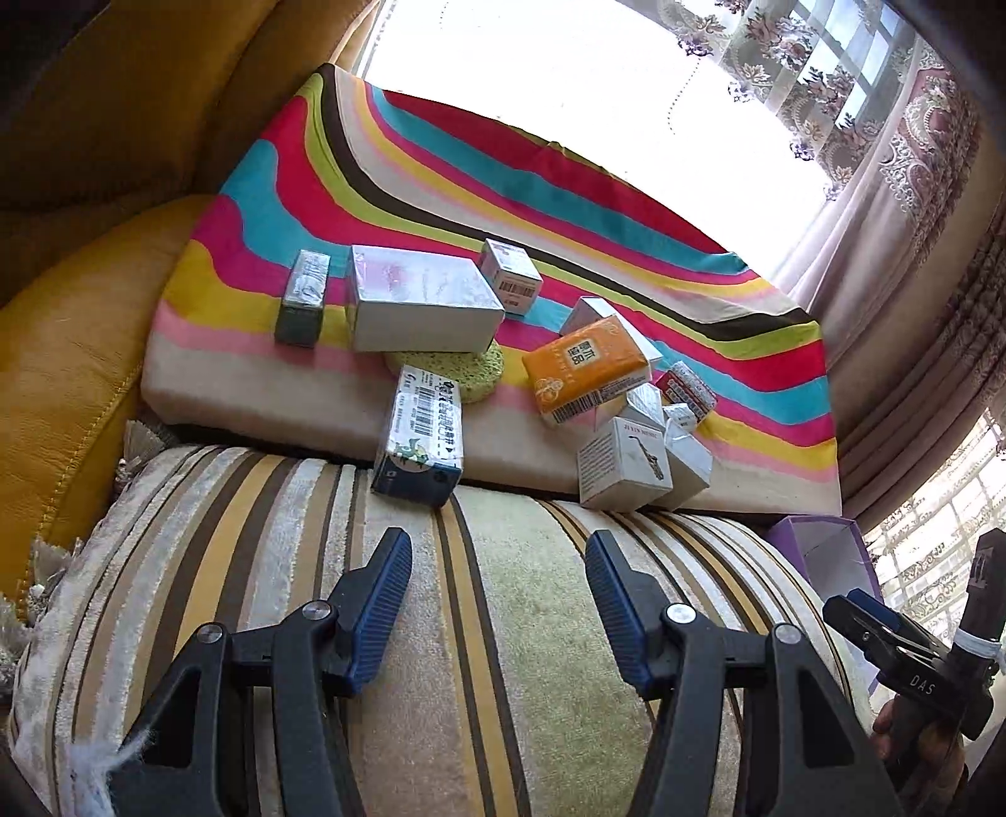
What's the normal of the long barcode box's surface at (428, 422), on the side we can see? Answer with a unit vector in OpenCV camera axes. (0.40, -0.77, -0.49)
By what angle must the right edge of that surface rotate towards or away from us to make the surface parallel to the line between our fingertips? Turn it 22 degrees towards us
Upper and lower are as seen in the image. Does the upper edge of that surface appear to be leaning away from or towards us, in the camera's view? Away
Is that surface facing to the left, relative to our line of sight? No
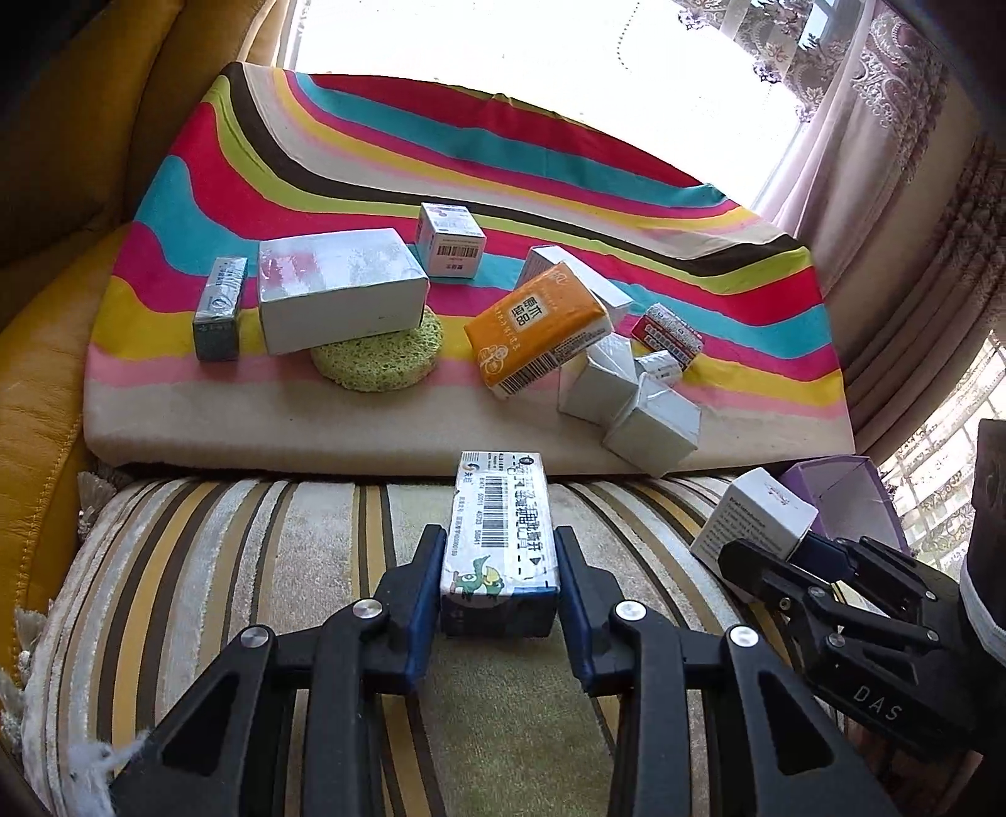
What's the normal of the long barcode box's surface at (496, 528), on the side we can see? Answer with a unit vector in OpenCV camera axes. (0.02, -0.90, -0.43)
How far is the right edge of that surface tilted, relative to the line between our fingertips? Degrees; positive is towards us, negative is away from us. 0
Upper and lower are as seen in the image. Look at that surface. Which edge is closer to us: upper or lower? Lower
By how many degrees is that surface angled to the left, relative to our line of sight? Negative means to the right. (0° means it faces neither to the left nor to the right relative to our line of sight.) -1
